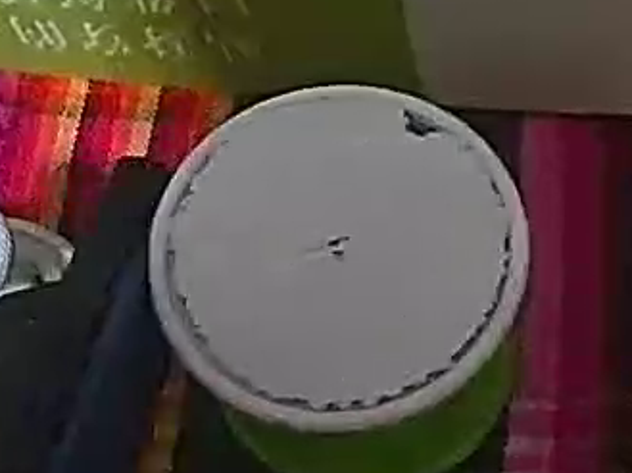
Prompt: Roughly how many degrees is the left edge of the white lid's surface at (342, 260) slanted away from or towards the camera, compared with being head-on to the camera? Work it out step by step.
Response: Normal (right, down, forward): x=-0.09, y=-0.35, z=-0.93
Result: Away by 4°

